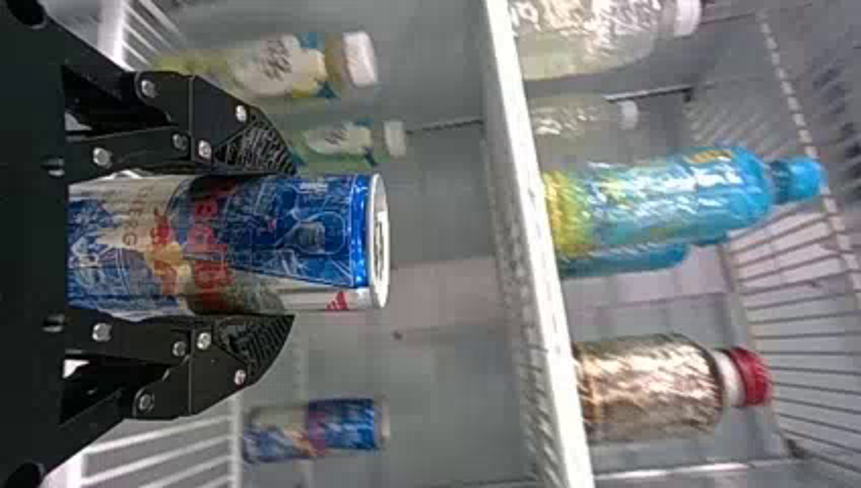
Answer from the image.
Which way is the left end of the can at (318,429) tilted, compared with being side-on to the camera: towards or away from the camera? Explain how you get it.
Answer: Ends: left (242,440); right (388,419)
Axis, right to left (right, down, forward): [-0.98, 0.18, 0.10]
Result: Away.
